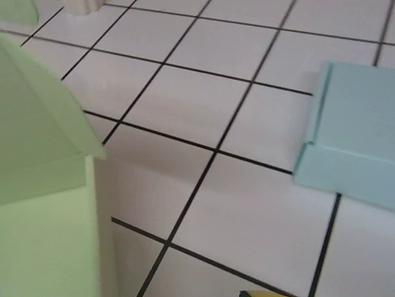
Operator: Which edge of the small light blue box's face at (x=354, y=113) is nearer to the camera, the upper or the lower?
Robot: lower
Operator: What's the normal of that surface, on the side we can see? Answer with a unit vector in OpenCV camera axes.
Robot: (0.00, -0.67, -0.74)
